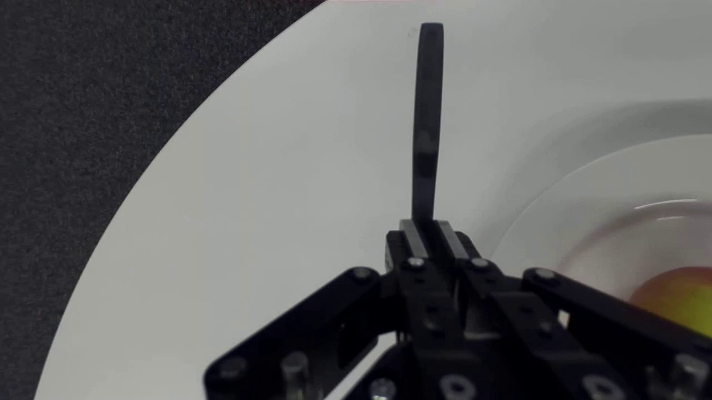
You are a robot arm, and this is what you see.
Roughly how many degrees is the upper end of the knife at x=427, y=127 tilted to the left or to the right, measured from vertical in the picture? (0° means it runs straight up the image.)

To the right by 2°

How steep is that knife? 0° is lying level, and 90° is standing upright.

10°

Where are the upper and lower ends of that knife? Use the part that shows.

x=431, y=22 and x=423, y=221

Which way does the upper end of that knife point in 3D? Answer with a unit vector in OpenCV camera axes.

x=0.02, y=-0.99, z=-0.13

